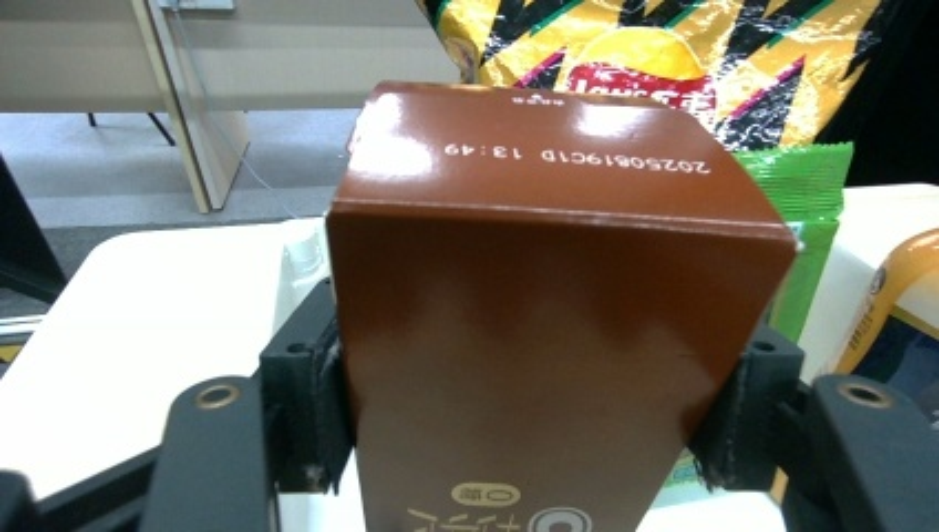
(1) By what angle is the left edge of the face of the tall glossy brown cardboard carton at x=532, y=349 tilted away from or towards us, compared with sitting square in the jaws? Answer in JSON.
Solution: {"direction": "none", "degrees": 0}
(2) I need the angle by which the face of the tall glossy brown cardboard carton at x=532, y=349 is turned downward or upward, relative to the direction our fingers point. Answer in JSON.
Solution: {"direction": "down", "degrees": 19}
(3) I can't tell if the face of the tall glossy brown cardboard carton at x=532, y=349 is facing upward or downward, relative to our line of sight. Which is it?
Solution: Down.
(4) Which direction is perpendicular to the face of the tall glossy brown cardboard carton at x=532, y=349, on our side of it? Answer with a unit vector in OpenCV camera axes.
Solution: (0.00, 0.59, -0.81)
